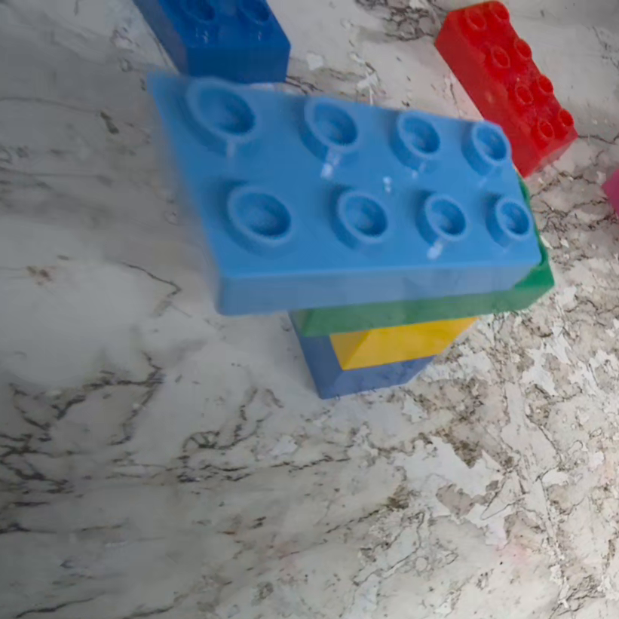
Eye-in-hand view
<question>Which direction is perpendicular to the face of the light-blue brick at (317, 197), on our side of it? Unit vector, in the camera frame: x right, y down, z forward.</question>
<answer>(0.16, -0.33, -0.93)</answer>
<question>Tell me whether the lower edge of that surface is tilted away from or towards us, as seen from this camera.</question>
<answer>Towards us.</answer>
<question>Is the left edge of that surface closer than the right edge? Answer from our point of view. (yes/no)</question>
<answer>Yes.</answer>
